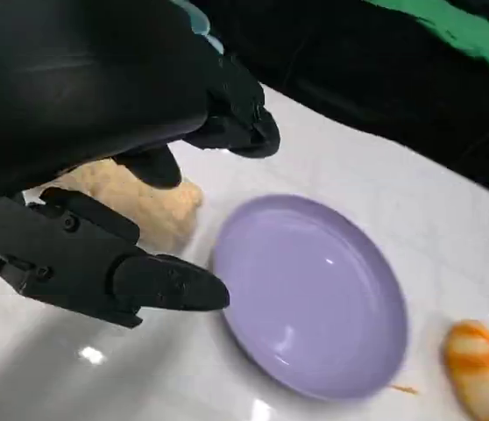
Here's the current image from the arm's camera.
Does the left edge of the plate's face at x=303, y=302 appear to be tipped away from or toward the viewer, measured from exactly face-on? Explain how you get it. Normal (right, down, forward): [0.37, -0.57, -0.74]
Result: toward the viewer
